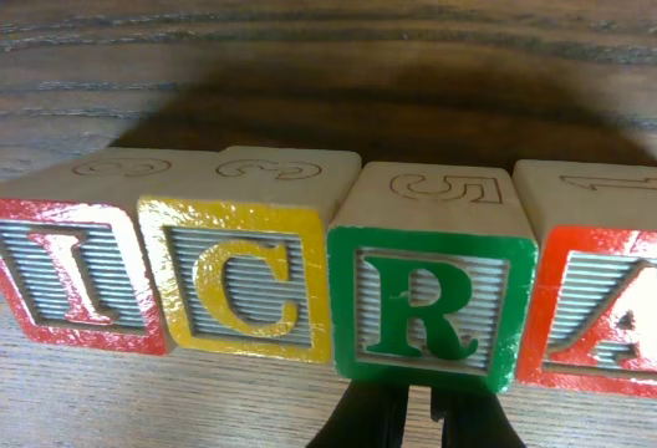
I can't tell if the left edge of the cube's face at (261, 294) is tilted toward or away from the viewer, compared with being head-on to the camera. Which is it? away from the viewer
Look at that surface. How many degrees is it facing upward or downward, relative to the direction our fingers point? downward by 2°
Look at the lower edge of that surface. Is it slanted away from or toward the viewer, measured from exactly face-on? away from the viewer
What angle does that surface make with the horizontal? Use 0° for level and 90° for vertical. 2°
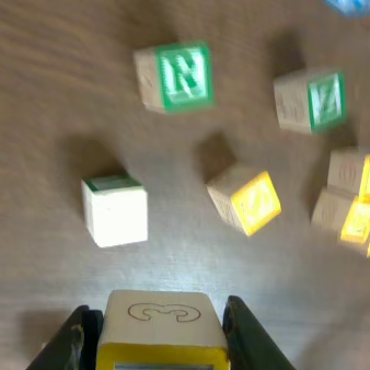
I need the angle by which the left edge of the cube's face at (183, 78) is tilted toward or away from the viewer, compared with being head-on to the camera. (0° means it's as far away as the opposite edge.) toward the viewer by 24°
